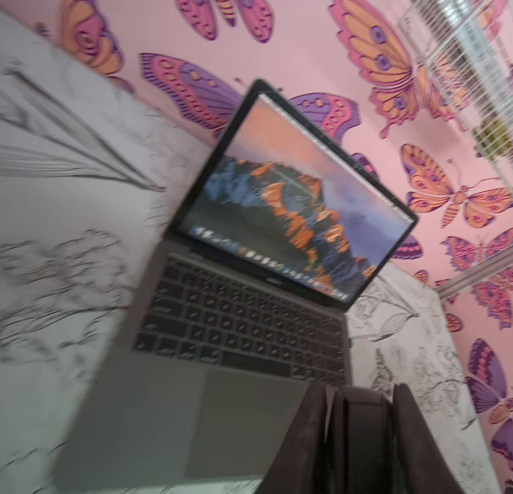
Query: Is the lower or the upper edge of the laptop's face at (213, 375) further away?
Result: upper
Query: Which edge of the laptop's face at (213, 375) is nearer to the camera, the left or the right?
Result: left
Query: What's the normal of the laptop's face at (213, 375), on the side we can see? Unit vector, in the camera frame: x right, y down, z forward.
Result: [0.50, -0.50, -0.70]
